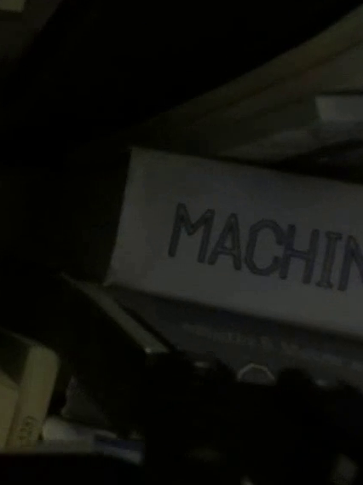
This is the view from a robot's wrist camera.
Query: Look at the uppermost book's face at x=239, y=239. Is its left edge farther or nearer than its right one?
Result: nearer
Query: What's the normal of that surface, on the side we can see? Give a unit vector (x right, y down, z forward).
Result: (0.43, -0.09, -0.90)
